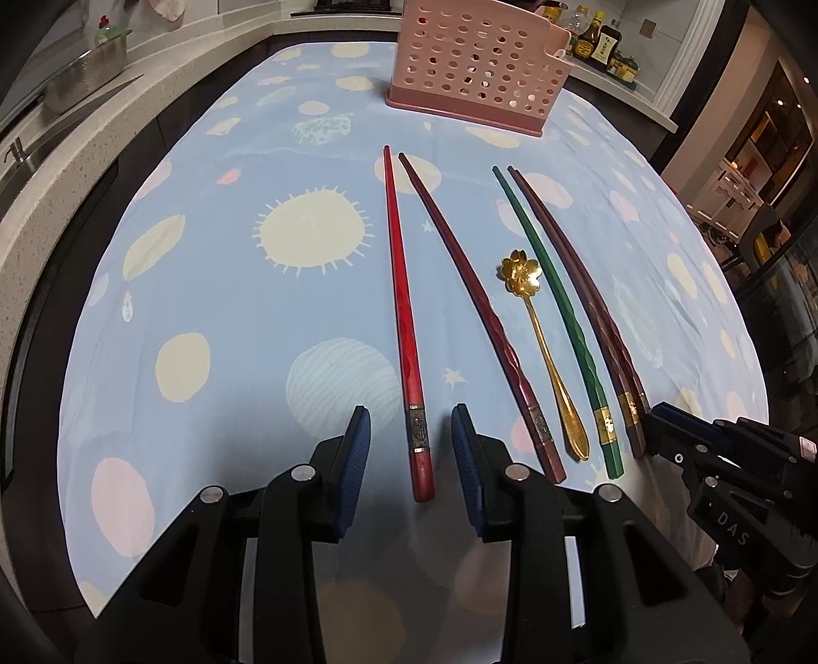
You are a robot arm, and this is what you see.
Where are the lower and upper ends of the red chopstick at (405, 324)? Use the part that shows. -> (425, 501) and (385, 146)
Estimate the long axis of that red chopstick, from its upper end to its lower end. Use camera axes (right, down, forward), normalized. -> (0.10, 0.89, -0.44)
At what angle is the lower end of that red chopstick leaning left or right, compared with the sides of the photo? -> right by 6°
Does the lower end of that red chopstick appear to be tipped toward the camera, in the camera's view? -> yes
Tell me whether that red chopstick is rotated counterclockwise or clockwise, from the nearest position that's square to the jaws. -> counterclockwise
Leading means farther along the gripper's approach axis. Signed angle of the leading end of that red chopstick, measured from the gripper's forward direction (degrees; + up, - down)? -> 48
